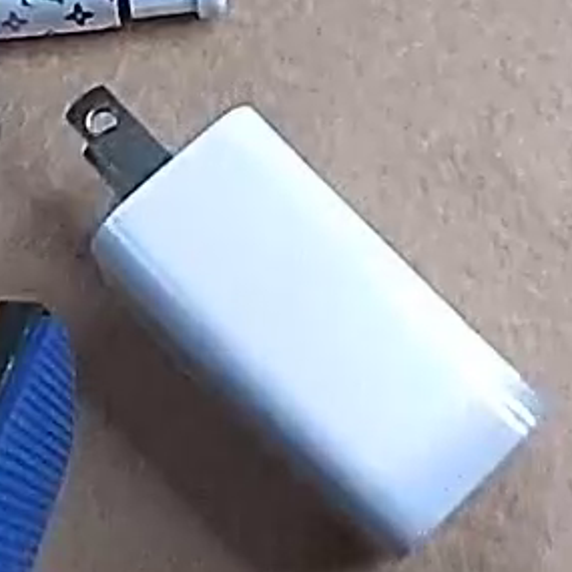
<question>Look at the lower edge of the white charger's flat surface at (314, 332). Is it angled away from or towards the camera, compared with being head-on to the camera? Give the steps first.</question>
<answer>Normal (right, down, forward): x=-0.02, y=-0.24, z=-0.97
Result: towards</answer>
